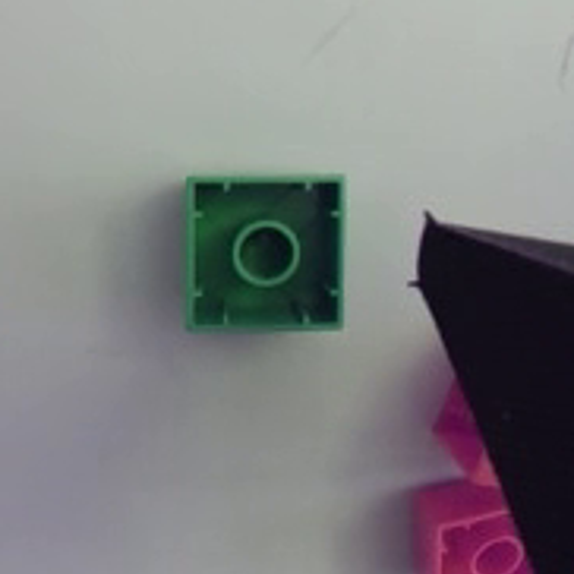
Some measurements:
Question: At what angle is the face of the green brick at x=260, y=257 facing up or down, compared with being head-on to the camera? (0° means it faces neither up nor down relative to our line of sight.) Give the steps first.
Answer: Normal (right, down, forward): [0.06, 0.15, -0.99]
Result: Down by 6 degrees.

